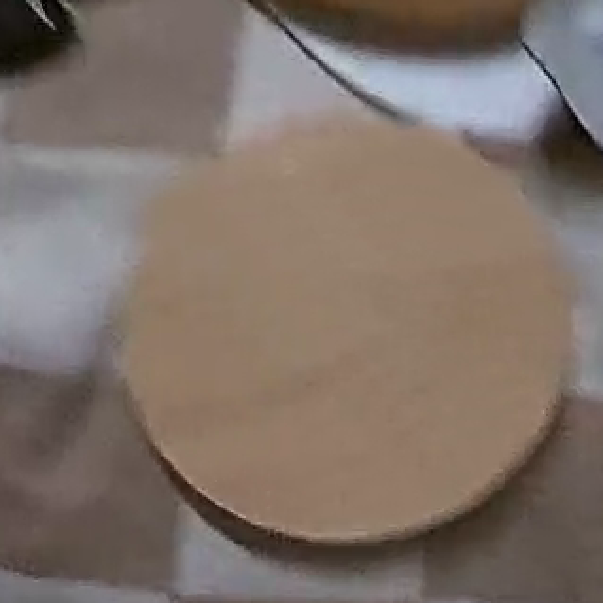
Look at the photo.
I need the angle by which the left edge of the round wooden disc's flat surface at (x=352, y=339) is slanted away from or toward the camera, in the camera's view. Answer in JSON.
{"direction": "away", "degrees": 1}
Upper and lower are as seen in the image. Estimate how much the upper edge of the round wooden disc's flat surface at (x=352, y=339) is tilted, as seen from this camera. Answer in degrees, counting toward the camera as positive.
6
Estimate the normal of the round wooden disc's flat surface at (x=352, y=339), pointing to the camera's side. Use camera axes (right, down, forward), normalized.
[-0.07, 0.06, -1.00]
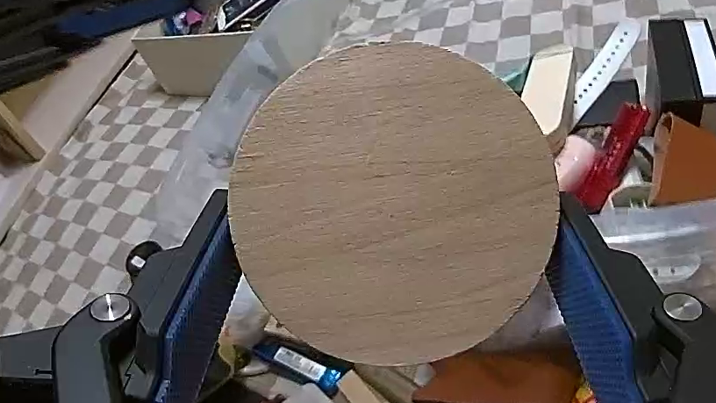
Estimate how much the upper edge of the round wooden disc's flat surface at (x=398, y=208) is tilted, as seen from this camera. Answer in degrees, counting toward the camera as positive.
-1
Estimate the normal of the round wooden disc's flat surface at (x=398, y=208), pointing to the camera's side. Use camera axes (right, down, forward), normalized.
[-0.13, -0.04, -0.99]
